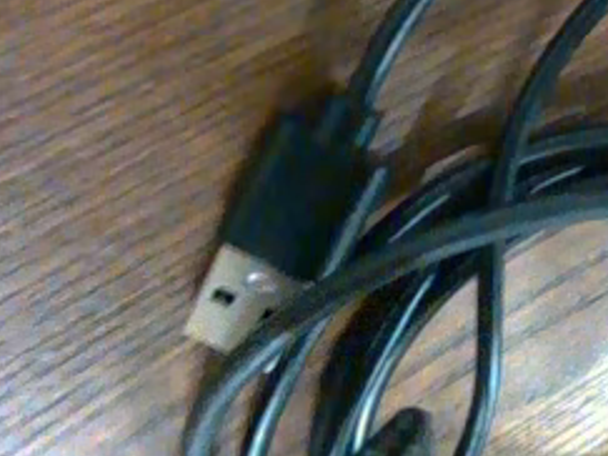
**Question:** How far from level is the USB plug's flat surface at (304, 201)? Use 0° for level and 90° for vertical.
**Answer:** 5 degrees.

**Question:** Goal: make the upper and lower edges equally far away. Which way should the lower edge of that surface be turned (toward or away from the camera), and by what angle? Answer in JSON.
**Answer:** {"turn": "toward", "degrees": 21}

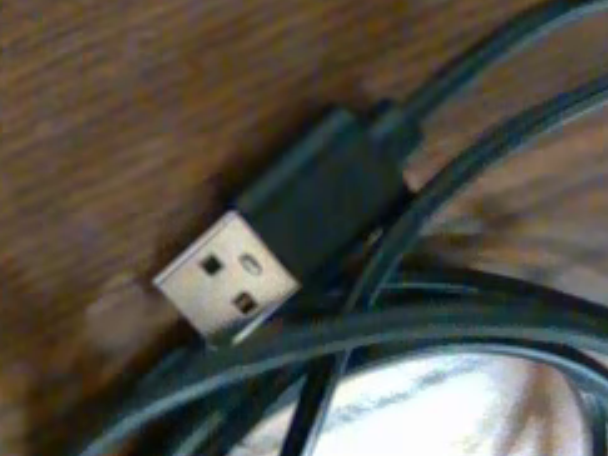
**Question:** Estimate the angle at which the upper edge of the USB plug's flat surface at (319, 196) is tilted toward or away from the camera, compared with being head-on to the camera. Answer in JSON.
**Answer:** {"direction": "toward", "degrees": 13}

